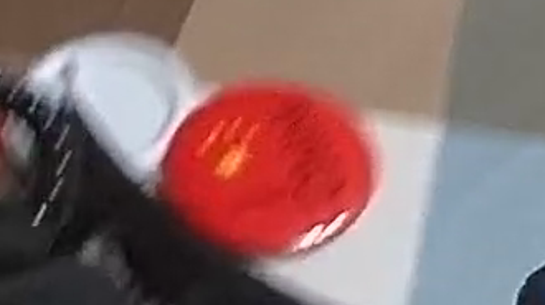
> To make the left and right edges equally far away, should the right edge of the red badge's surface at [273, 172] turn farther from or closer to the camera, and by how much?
turn it 4 deg closer to the camera
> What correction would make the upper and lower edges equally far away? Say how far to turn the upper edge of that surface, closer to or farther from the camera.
turn it 37 deg closer to the camera
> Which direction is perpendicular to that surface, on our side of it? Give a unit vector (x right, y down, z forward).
x=0.05, y=-0.61, z=-0.79
